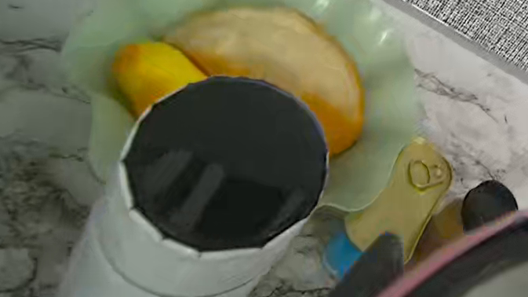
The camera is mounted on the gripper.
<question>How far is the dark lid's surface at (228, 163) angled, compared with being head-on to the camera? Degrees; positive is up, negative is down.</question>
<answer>26</answer>
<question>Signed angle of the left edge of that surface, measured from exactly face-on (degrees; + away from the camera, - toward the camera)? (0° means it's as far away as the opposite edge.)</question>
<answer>-17</answer>
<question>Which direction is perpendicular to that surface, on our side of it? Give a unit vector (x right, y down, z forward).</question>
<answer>[0.30, -0.43, -0.85]</answer>
